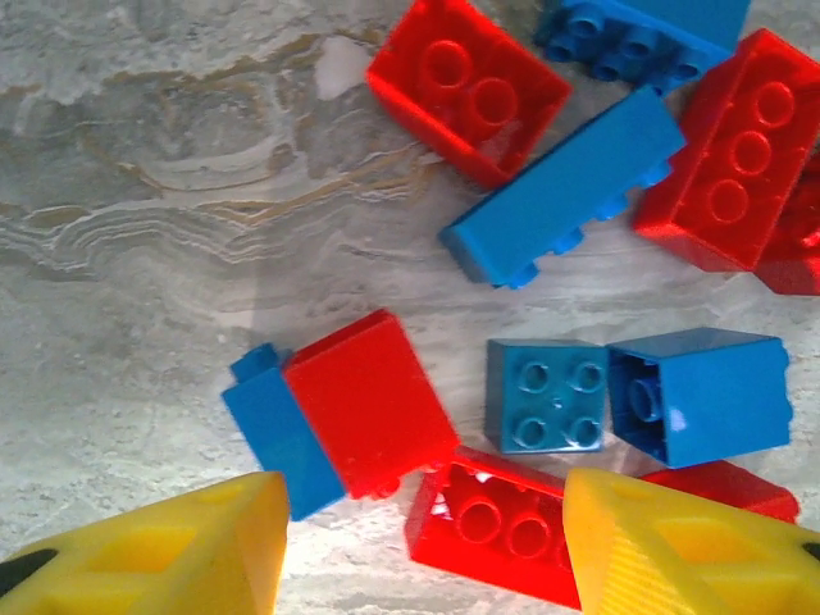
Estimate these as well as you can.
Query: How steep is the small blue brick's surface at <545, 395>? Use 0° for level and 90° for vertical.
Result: 3 degrees.
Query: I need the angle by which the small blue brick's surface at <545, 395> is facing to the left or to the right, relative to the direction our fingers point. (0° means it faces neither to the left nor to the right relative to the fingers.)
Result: 6 degrees right.
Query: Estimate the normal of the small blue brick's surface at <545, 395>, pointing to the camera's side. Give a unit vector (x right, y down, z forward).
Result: (0.07, 0.05, -1.00)
